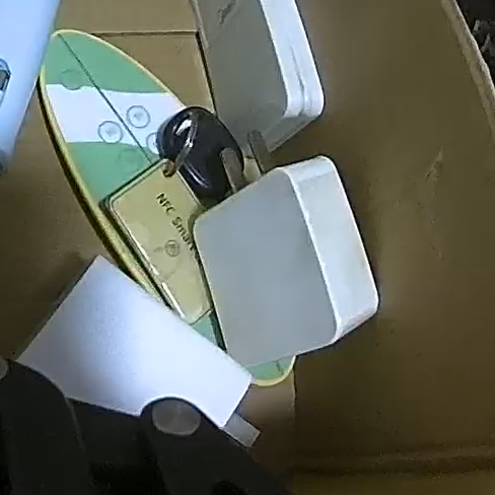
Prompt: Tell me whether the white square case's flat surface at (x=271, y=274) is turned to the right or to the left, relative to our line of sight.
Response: left

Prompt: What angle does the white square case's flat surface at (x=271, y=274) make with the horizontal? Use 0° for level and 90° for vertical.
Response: 70°

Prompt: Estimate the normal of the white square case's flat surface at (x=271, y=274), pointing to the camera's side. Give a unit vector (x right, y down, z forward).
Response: x=-0.62, y=0.24, z=-0.74

